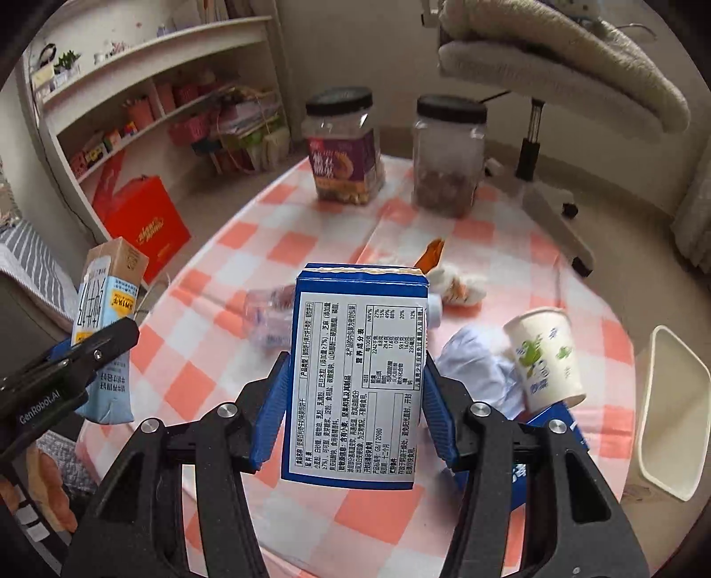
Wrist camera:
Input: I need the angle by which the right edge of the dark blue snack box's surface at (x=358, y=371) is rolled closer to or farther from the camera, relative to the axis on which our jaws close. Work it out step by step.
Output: Normal (right, down, forward): x=-0.07, y=-0.24, z=-0.97
Line between the fingertips: x=1.00, y=0.00, z=0.00
Result: 4 degrees closer to the camera
